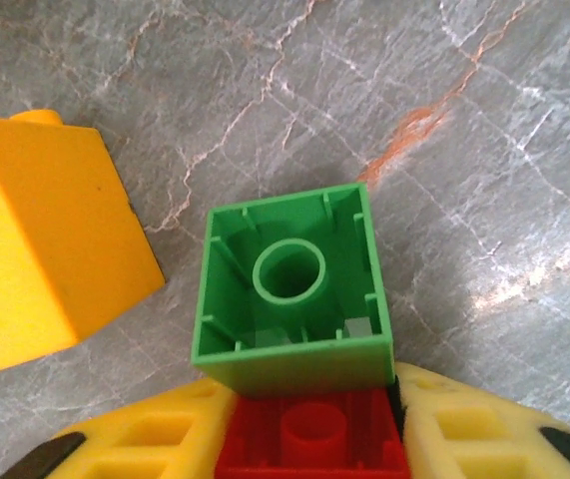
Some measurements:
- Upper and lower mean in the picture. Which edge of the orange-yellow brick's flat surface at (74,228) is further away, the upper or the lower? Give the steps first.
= Normal (right, down, forward): (0.92, -0.29, -0.27)
Result: Upper.
